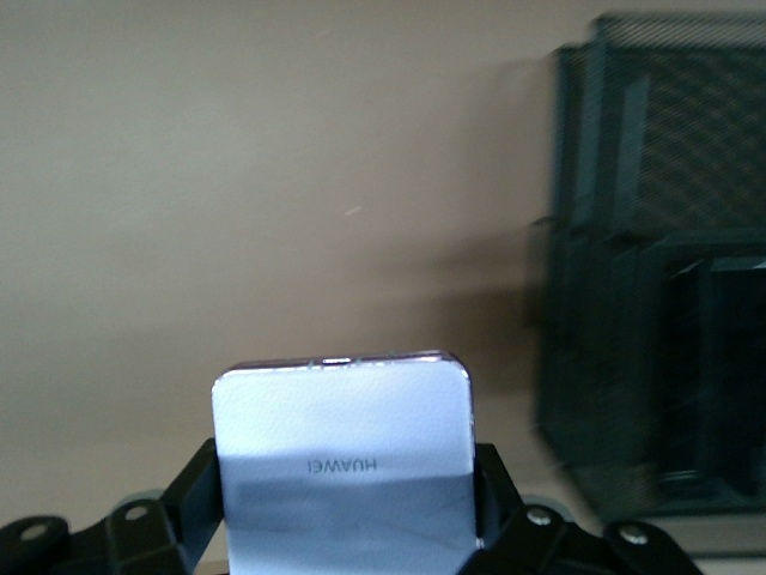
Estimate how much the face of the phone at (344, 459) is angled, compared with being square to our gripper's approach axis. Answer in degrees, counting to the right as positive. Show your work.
Normal (right, down, forward): x=-0.06, y=0.04, z=-1.00
Fingers: x=0.00, y=-0.11, z=0.99
Result: -3
